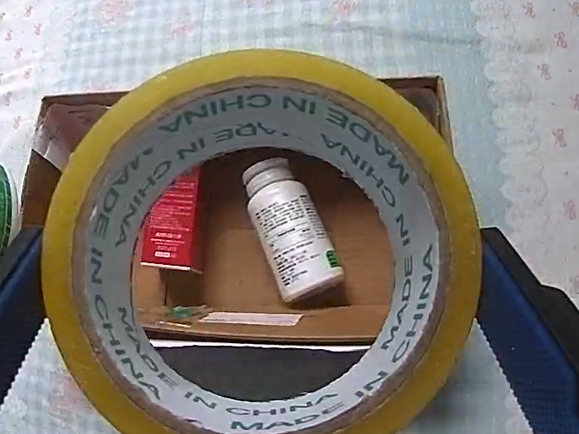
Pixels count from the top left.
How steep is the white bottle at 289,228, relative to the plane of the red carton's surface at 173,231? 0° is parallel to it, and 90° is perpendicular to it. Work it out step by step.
Ends: upper 261,160; lower 316,296
Axis, lower to upper (right, down, forward): [-0.36, -0.89, 0.30]
Other normal: [-0.11, -0.20, -0.97]
Result: 4°.
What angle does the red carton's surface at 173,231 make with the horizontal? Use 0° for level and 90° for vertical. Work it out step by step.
Normal (right, down, forward): [-0.11, -0.20, -0.97]
Up: [-0.21, -0.16, -0.97]
Result: 6°.
